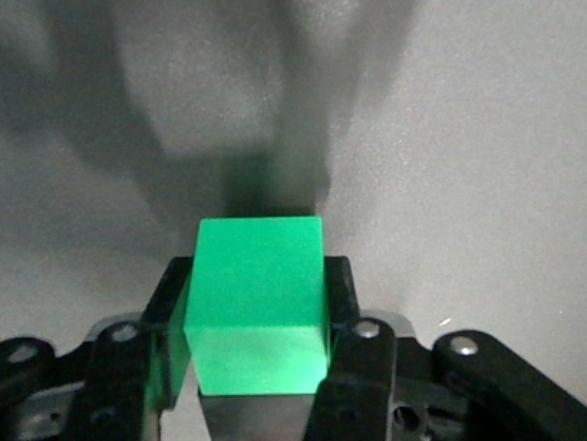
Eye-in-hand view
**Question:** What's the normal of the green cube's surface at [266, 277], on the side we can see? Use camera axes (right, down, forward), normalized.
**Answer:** [0.02, -0.68, -0.73]

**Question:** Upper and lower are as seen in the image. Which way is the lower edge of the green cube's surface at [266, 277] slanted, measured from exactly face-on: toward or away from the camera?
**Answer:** Toward

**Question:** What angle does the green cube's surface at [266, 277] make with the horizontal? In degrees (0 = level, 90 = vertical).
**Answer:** 89 degrees

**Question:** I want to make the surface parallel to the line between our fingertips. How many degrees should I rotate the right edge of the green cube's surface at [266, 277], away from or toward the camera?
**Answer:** Turn it toward the camera by 2 degrees

